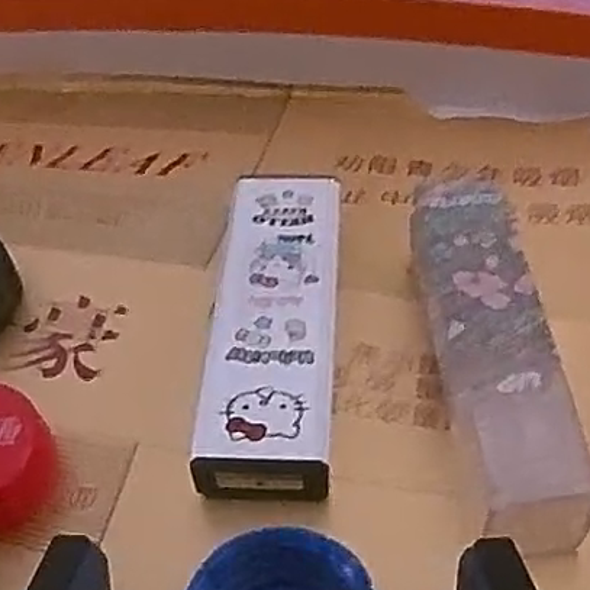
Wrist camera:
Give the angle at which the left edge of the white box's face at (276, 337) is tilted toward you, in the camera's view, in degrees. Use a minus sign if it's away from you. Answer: -8
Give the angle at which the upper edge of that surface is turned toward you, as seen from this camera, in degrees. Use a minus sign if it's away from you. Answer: -41
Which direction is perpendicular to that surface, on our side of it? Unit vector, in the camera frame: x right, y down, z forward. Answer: [-0.09, -0.68, -0.73]
